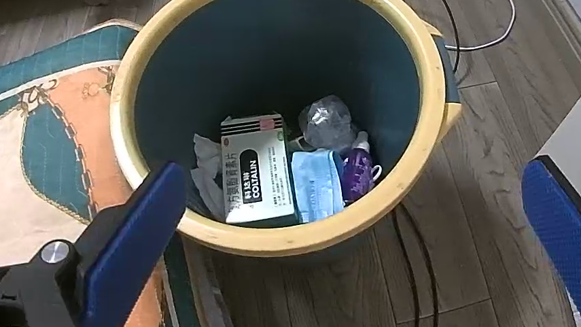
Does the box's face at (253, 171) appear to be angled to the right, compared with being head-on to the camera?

No

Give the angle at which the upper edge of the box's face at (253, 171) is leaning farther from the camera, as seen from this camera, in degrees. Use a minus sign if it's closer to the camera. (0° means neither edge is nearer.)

29

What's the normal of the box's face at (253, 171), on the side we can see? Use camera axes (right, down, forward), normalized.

(-0.15, -0.49, -0.86)

